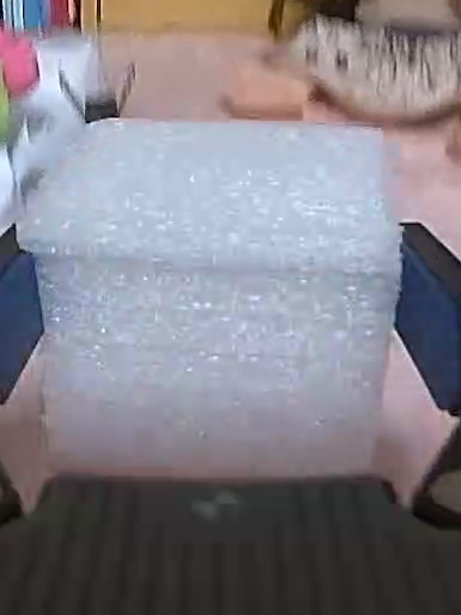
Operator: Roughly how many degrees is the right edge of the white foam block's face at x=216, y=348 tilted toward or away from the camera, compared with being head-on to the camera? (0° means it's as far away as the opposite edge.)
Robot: 4 degrees toward.
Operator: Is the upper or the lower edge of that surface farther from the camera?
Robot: Lower.
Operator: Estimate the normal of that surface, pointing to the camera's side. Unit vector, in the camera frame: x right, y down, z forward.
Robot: [-0.05, 0.44, -0.90]
